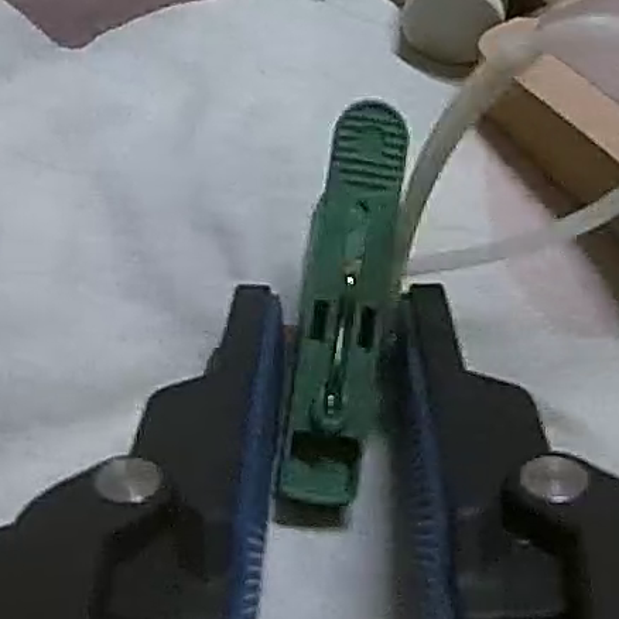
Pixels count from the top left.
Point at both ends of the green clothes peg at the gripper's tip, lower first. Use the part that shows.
309,526 and 377,100
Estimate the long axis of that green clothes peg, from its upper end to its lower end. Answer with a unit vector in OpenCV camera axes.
[-0.16, 0.96, -0.22]
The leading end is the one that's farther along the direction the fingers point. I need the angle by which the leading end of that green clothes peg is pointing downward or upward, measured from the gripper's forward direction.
48° up
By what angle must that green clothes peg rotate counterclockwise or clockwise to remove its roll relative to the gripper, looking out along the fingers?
turn it 12° CCW
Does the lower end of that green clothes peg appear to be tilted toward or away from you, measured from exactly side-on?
toward
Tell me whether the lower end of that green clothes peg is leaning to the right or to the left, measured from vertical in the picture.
left
